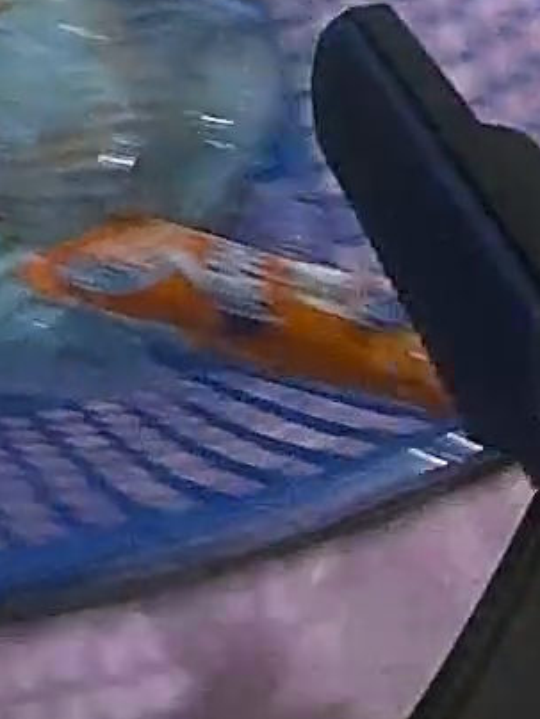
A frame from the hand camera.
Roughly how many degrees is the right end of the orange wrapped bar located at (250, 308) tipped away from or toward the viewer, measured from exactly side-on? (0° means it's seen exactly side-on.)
toward by 25°
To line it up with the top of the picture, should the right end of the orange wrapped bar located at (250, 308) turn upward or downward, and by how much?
turn it up by 19°
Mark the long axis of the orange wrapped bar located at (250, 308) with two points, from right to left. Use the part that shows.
(467, 374) and (36, 229)
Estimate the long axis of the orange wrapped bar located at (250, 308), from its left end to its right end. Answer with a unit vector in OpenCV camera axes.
(0.86, 0.35, -0.37)
